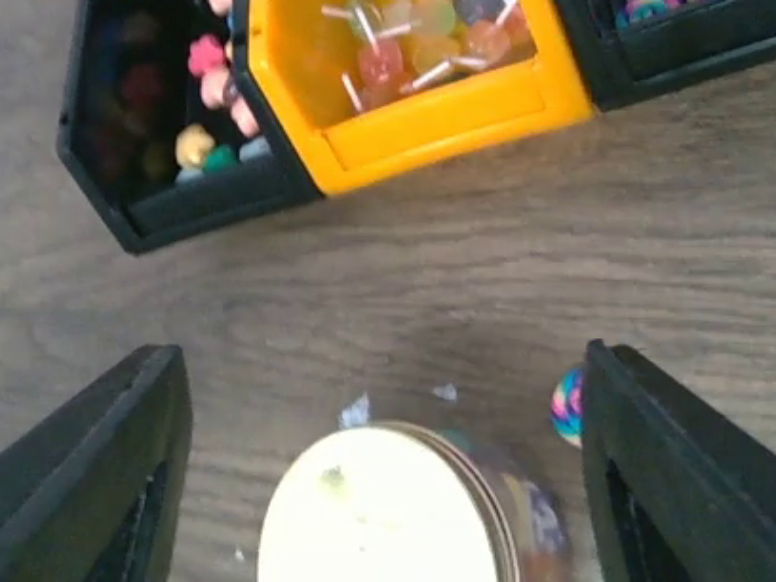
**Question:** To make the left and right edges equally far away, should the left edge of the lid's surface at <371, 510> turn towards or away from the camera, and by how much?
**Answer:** turn it towards the camera by 32°

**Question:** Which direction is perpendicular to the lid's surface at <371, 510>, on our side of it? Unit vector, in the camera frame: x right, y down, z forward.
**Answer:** [-0.51, -0.17, -0.85]

